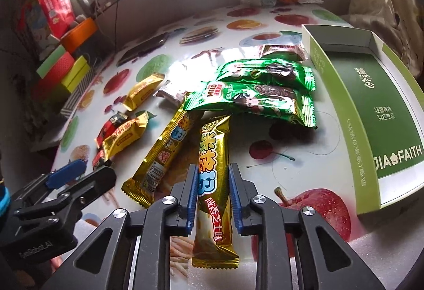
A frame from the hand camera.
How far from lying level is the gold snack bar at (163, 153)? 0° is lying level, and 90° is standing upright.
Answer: 6°
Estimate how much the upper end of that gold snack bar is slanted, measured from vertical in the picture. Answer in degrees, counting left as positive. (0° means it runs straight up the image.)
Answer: -31
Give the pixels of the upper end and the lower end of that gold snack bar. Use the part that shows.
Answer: (192, 105) and (135, 201)
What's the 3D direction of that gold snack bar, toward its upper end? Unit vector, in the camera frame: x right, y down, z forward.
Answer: [0.47, -0.86, 0.19]
